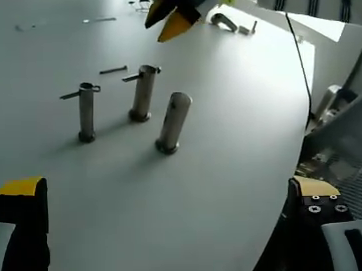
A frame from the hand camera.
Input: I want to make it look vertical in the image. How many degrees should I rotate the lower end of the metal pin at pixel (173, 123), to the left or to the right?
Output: turn it 17 degrees right
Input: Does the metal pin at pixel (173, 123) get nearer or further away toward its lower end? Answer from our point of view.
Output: further away
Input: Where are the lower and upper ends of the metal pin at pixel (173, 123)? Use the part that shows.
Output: (164, 153) and (182, 92)
